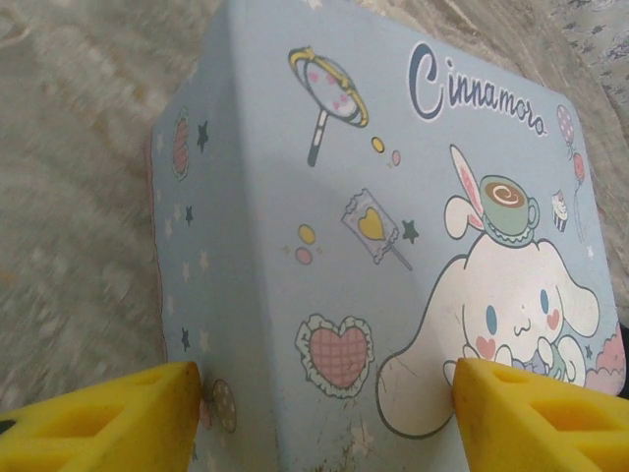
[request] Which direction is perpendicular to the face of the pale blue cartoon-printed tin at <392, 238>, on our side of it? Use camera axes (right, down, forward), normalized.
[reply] [0.55, -0.15, -0.82]
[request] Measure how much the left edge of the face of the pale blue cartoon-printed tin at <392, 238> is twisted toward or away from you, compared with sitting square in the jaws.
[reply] toward by 35 deg
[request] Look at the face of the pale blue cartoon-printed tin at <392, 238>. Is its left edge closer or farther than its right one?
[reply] closer
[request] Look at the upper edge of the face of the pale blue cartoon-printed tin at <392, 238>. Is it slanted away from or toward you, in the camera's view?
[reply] away
